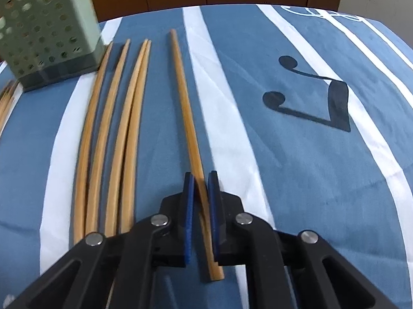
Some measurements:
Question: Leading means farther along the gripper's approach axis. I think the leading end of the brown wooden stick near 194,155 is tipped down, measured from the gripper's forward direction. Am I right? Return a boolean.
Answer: false

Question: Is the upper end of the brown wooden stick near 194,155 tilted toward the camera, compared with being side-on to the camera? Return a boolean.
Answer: false

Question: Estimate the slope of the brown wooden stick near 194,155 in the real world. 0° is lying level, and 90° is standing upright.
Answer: 0°

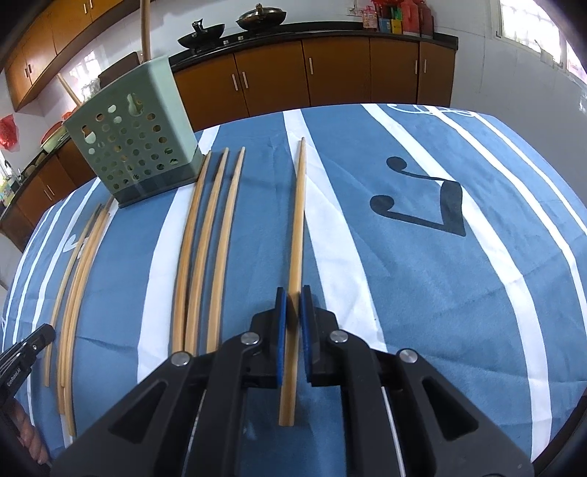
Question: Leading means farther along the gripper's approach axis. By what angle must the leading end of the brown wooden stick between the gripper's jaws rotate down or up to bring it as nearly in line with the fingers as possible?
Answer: turn it 37° down

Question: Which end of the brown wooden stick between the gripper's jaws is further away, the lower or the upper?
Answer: upper

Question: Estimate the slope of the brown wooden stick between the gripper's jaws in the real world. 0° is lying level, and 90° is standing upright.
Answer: 1°

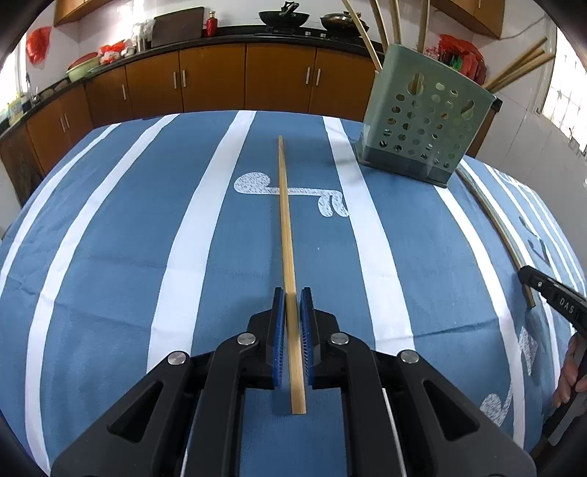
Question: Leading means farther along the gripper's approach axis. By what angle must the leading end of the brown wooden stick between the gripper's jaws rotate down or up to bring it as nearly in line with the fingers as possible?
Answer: turn it 34° down

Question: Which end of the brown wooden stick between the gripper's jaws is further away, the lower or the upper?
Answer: upper

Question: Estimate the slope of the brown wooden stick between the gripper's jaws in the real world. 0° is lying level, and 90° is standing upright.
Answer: 2°

